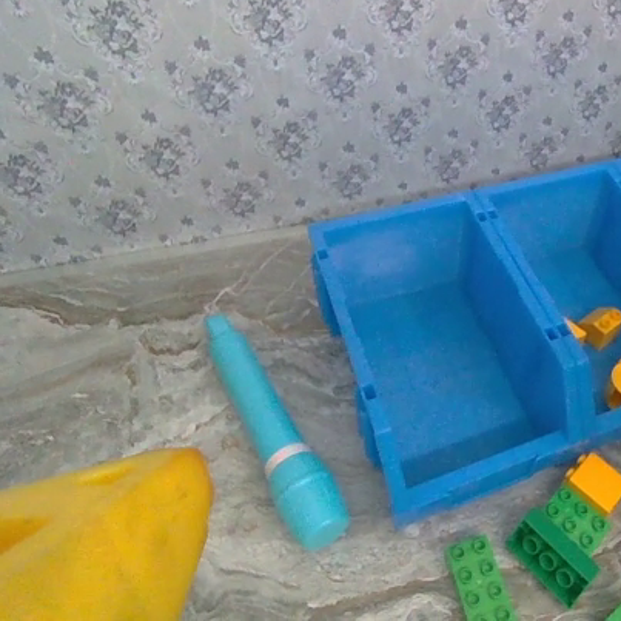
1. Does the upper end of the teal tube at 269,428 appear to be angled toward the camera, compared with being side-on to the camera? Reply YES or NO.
NO
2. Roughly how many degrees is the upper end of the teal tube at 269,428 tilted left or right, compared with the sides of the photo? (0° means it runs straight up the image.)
26 degrees left.
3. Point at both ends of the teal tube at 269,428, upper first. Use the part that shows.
213,314 and 328,545
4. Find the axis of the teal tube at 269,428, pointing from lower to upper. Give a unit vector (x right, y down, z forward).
(-0.40, -0.63, 0.67)
